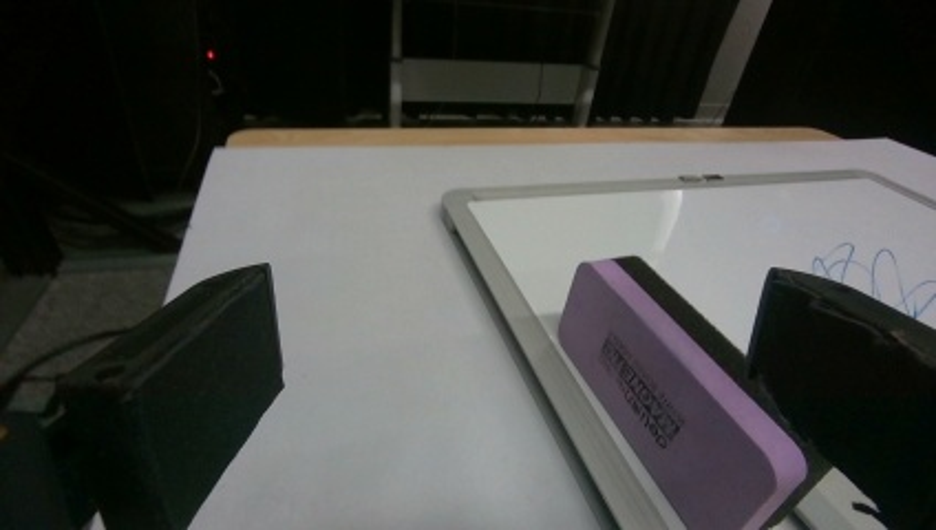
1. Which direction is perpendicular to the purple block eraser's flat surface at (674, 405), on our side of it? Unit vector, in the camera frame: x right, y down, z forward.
(-0.93, 0.09, -0.36)
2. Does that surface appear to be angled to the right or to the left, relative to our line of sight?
left
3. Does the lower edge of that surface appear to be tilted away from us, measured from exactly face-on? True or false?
true
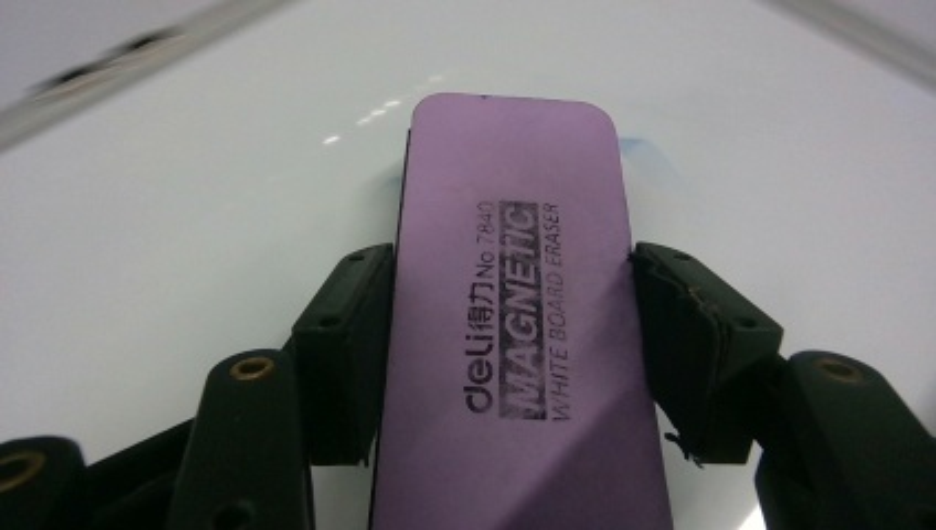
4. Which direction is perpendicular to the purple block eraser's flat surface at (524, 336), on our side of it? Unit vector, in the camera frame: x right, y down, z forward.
(0.07, -0.44, -0.90)
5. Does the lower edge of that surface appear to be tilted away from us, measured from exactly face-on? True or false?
false
